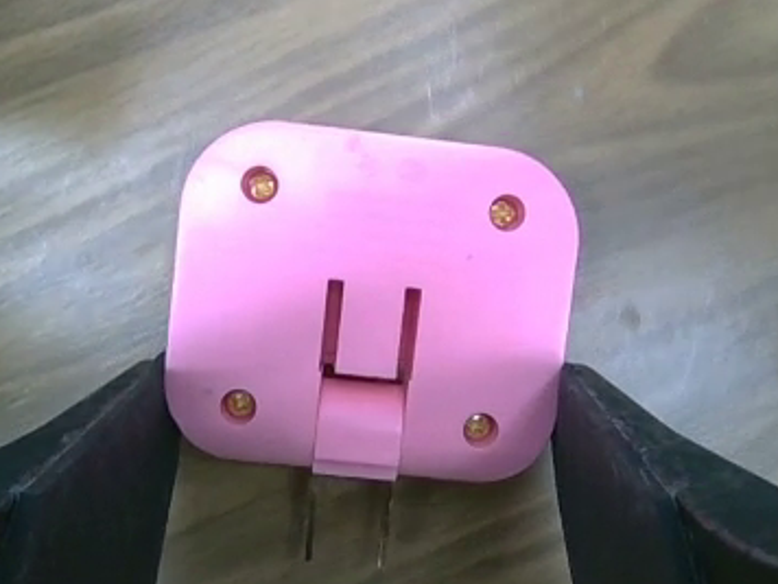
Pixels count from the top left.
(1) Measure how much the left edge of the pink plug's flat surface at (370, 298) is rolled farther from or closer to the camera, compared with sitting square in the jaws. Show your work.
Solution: Normal (right, down, forward): x=0.04, y=0.10, z=-0.99
Line between the fingertips: x=1.00, y=-0.01, z=-0.02
Result: 3 degrees closer to the camera
